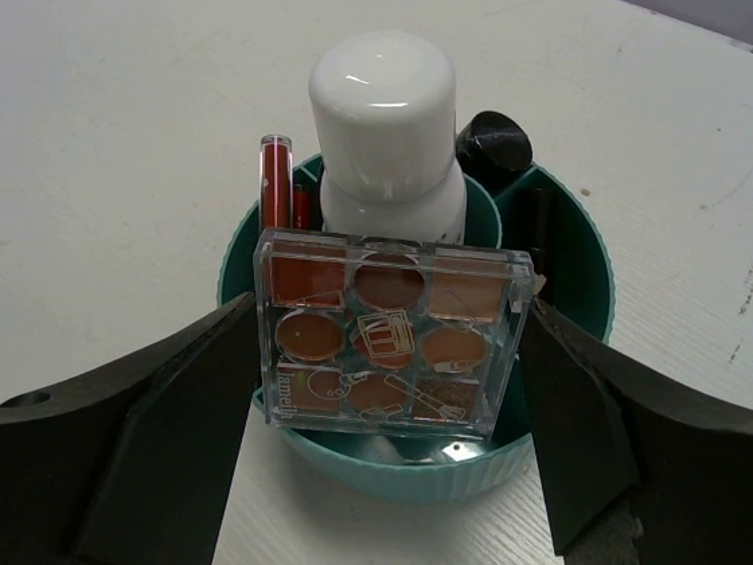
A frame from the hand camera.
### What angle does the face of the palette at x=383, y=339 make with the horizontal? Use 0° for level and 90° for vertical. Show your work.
Normal (right, down, forward): x=-0.05, y=0.51, z=-0.86
Up: x=-0.08, y=-0.53, z=-0.85
Result: 63°.

